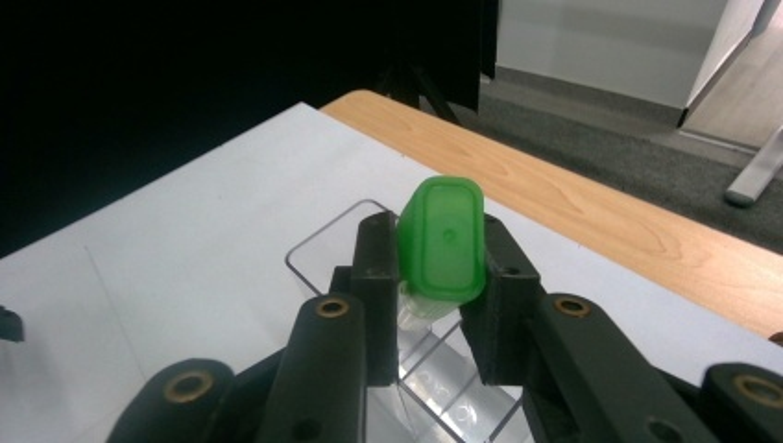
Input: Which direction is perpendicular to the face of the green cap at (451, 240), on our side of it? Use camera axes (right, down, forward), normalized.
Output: x=0.03, y=-0.31, z=-0.95
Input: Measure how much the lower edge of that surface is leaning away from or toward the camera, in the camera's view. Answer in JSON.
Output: {"direction": "toward", "degrees": 16}
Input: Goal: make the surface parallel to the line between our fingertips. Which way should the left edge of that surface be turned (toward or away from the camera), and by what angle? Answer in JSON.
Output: {"turn": "away", "degrees": 1}
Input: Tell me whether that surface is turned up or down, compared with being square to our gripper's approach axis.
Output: Up
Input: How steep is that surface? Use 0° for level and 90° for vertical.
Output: 28 degrees
